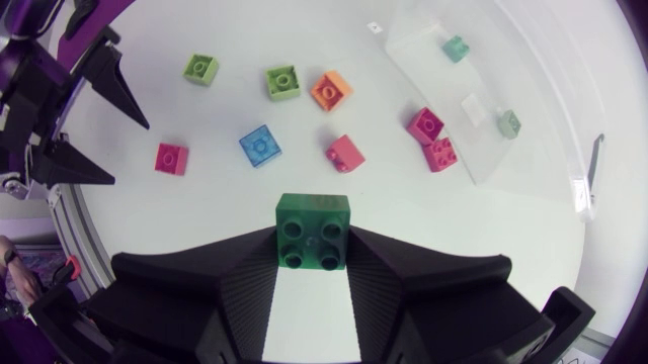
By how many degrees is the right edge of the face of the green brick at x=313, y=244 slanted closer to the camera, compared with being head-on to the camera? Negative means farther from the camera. 5
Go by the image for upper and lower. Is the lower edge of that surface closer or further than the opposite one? further
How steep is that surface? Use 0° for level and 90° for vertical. 18 degrees
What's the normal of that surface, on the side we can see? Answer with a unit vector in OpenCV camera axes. [-0.04, 0.26, -0.96]
